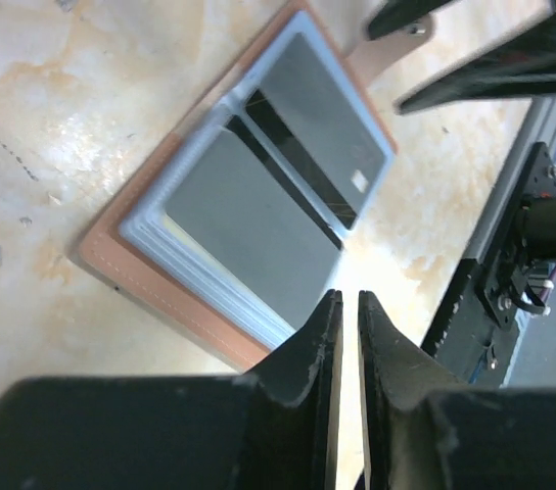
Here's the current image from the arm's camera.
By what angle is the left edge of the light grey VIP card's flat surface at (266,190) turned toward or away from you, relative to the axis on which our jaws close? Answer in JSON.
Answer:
{"direction": "toward", "degrees": 51}
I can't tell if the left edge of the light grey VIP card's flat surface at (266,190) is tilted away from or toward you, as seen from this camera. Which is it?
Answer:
Toward.
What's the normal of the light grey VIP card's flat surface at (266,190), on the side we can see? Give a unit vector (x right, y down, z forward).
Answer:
(0.66, -0.06, -0.75)
